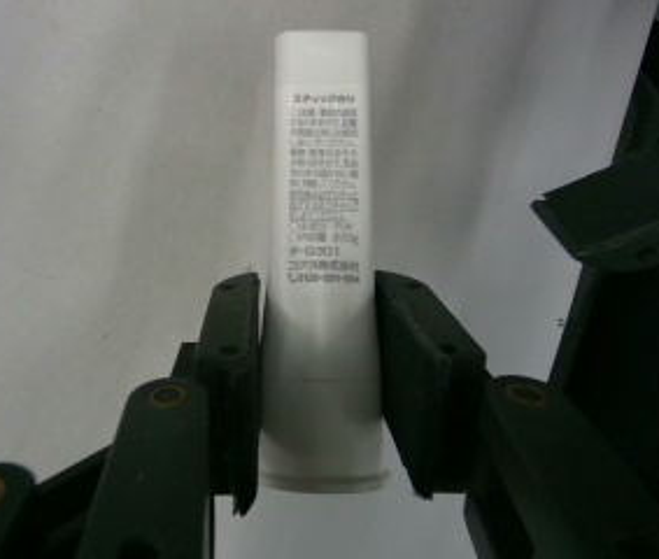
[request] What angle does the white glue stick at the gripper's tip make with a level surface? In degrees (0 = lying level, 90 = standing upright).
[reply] 7 deg
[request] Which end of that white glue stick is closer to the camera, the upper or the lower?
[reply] lower
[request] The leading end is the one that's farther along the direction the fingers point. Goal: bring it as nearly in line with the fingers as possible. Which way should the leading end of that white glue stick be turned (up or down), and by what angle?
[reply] turn it 64 deg down
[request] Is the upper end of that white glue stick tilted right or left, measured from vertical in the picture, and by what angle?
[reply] 2 deg right
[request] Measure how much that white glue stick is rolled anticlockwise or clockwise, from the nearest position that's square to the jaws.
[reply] 3 deg clockwise
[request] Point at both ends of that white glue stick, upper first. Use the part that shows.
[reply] (327, 31) and (314, 492)
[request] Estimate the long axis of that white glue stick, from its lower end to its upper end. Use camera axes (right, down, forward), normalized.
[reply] [0.02, -0.99, 0.15]
